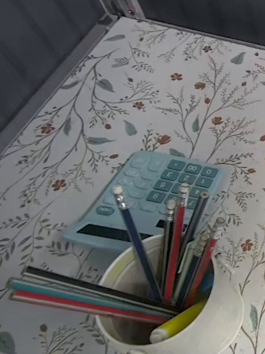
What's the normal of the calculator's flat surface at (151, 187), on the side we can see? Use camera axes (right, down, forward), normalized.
[-0.30, -0.65, -0.70]
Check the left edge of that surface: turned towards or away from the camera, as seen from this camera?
Away.
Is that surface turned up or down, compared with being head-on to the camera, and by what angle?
41 degrees up.
